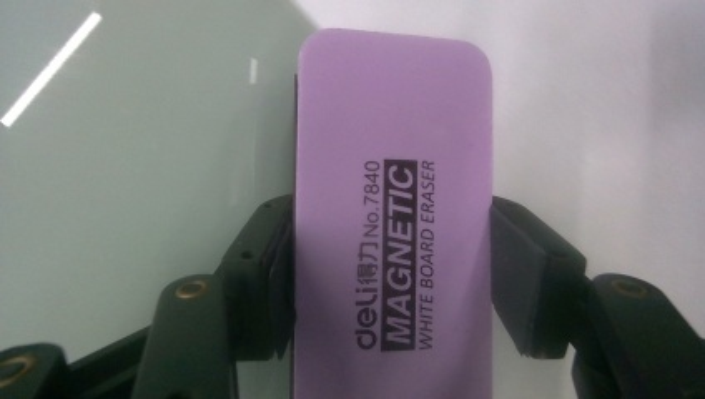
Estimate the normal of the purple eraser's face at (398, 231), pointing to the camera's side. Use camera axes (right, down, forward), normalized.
x=0.12, y=-0.10, z=-0.99
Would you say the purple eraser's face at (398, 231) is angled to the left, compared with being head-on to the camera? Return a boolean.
false
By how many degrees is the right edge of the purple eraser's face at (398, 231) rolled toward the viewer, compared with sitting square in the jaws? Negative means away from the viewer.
-7
